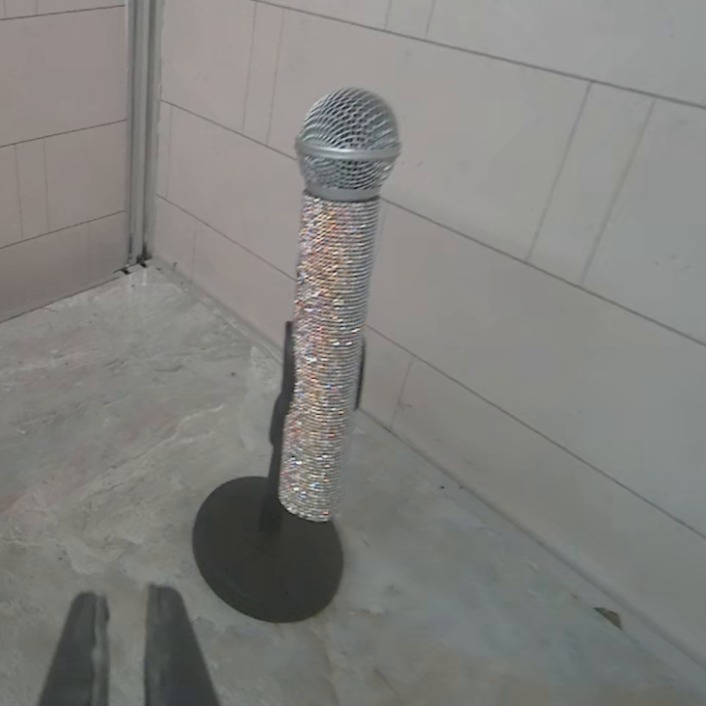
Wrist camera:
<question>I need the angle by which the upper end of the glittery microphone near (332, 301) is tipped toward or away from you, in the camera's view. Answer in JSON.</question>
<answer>{"direction": "toward", "degrees": 27}</answer>
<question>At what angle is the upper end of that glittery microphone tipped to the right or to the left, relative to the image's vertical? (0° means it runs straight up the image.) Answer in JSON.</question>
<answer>{"direction": "right", "degrees": 7}</answer>
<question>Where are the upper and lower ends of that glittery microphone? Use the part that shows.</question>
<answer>(356, 89) and (306, 519)</answer>
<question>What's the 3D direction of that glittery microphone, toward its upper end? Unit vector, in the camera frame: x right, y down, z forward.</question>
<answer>(0.14, -0.87, -0.48)</answer>
